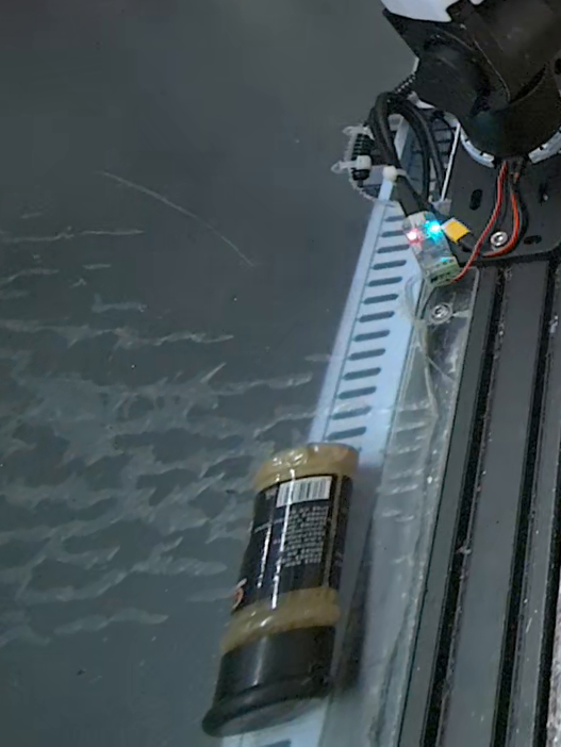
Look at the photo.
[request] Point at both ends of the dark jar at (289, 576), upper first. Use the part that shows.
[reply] (310, 444) and (264, 726)
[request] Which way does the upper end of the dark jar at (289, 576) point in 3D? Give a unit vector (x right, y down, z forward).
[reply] [0.05, -0.90, 0.42]
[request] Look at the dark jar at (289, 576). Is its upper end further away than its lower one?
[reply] Yes
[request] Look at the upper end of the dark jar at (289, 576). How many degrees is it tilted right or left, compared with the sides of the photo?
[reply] Right by 9 deg
